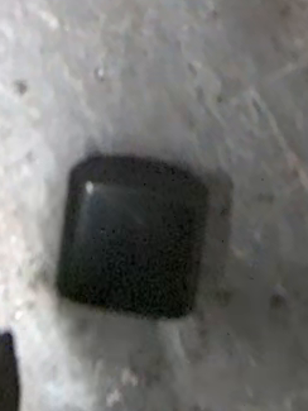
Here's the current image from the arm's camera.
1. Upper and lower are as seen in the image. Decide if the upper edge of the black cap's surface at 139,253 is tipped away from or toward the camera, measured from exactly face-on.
Toward
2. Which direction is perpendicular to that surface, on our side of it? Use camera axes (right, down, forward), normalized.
x=-0.11, y=0.41, z=-0.91
